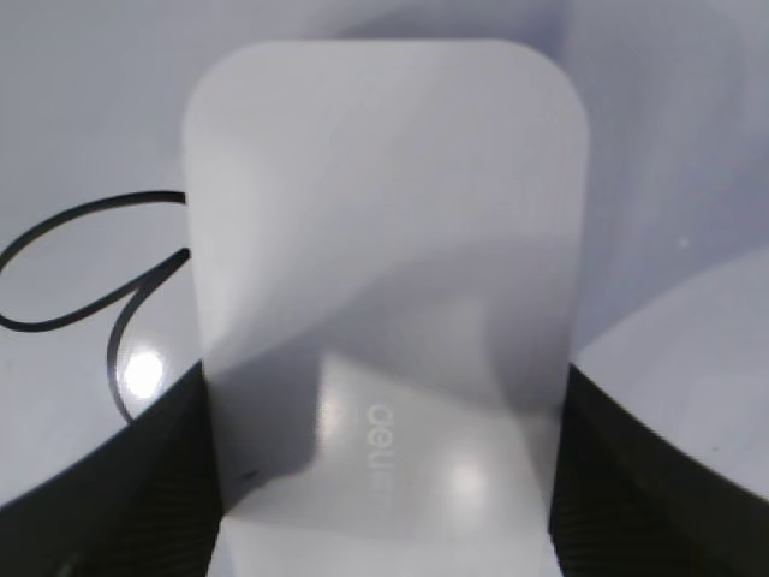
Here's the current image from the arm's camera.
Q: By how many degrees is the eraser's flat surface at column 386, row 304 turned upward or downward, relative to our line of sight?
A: 20° down
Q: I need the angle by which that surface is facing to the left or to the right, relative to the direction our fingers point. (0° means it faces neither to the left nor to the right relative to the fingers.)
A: 3° left
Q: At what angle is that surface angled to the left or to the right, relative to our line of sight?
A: 1° left
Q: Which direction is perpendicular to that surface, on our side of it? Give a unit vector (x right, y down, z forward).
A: (-0.02, 0.32, -0.95)
